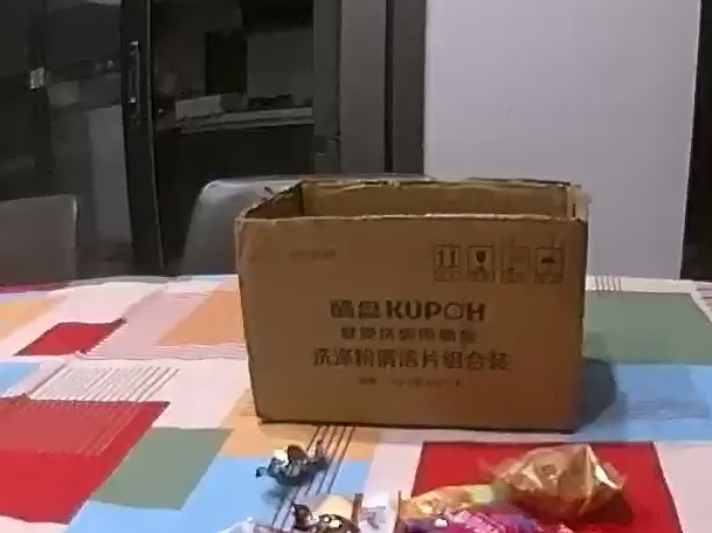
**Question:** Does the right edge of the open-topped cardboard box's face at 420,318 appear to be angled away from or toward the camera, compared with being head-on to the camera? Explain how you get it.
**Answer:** Normal (right, down, forward): x=-0.26, y=0.28, z=-0.92
Result: Toward.

